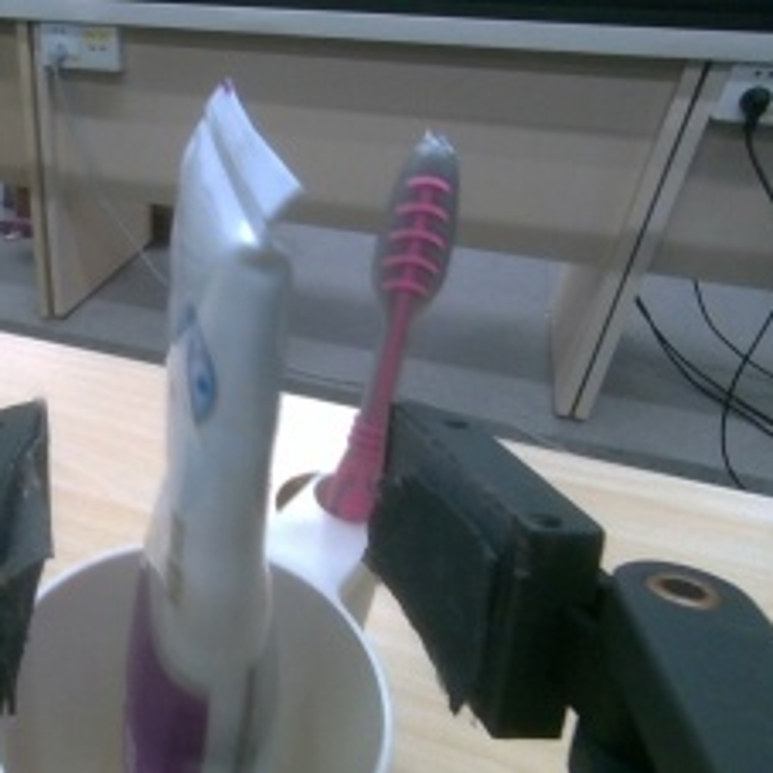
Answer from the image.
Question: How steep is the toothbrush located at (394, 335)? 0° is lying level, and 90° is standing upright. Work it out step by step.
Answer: Ends: upper (444, 135); lower (347, 520)
Axis, lower to upper (right, down, forward): (0.19, -0.78, -0.60)
Up: (0.17, -0.84, -0.51)
Result: 83 degrees

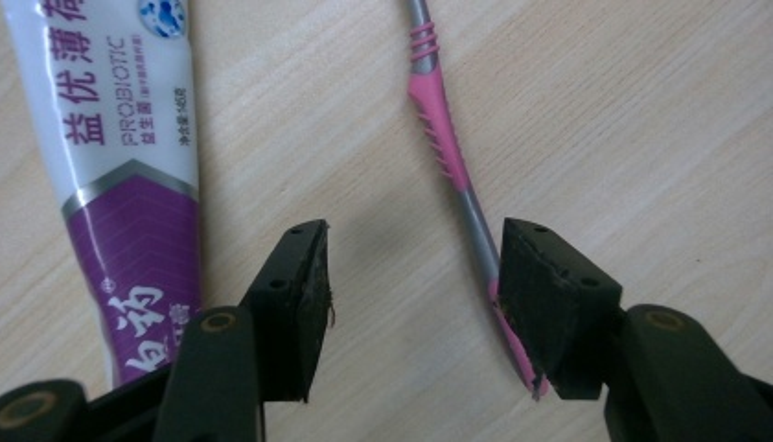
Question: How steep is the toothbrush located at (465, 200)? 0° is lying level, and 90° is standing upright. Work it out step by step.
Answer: Ends: lower (530, 399); upper (400, 4)
Axis, upper to lower (right, down, forward): (0.35, 0.91, 0.24)
Up: (0.08, 0.16, -0.98)
Result: 3 degrees

